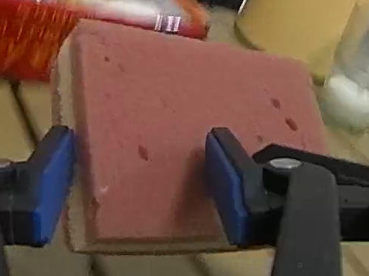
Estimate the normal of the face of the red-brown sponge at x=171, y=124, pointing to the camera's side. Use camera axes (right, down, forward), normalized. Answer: (0.48, -0.42, -0.77)
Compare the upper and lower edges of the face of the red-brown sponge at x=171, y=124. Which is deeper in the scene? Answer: the upper edge
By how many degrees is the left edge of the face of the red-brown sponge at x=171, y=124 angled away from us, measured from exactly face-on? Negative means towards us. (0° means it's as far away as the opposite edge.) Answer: -31
